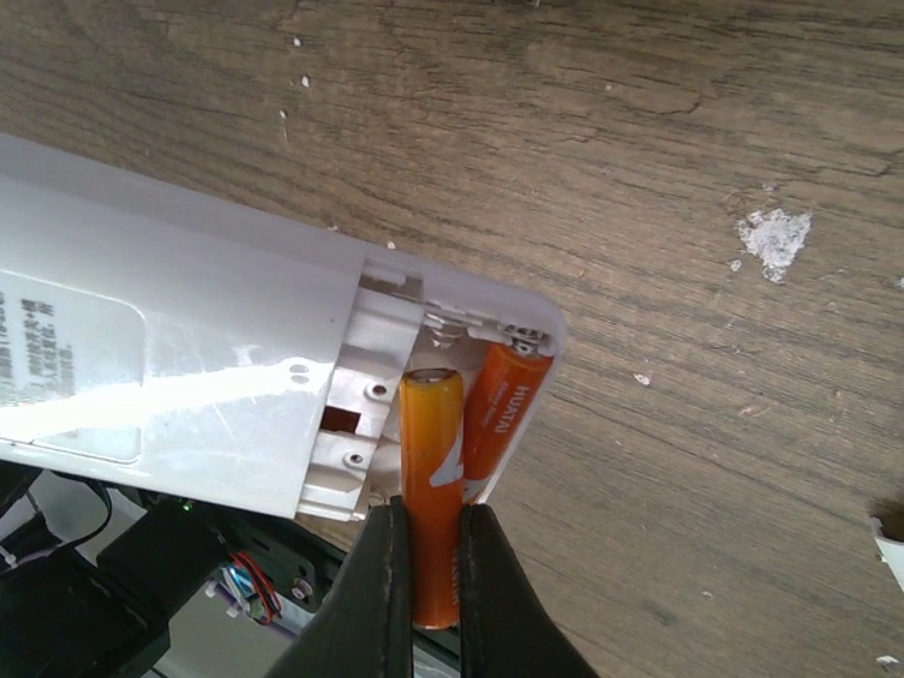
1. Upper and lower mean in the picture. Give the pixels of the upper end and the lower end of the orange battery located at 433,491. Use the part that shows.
429,369 and 437,628
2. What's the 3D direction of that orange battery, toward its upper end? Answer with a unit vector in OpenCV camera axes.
[-0.02, -0.98, -0.19]
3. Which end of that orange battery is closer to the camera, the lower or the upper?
upper
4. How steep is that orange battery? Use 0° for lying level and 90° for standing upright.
19°
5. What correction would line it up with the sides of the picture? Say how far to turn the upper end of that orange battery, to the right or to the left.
turn it right by 2°
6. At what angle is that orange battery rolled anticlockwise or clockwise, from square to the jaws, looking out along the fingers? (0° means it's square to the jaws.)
anticlockwise by 1°
